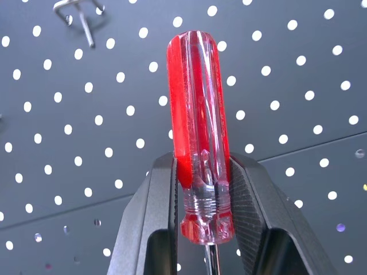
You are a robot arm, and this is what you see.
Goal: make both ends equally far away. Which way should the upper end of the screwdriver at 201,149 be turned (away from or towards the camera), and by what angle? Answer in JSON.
{"turn": "towards", "degrees": 1}
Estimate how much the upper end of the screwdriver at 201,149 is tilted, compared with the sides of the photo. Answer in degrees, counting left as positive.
6
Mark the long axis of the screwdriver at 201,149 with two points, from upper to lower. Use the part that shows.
188,31 and 214,274
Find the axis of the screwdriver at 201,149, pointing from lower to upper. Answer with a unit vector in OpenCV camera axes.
x=-0.10, y=-0.99, z=0.07
